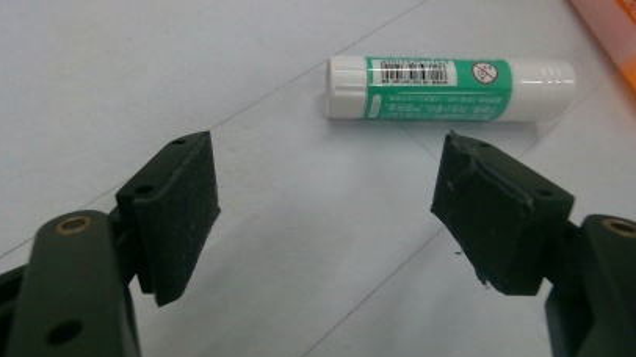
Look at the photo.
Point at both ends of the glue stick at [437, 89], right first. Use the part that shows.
[574, 91] and [327, 88]
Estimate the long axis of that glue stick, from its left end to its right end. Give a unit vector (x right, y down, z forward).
[1.00, 0.00, 0.06]
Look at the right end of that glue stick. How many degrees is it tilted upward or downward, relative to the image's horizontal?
1 deg downward
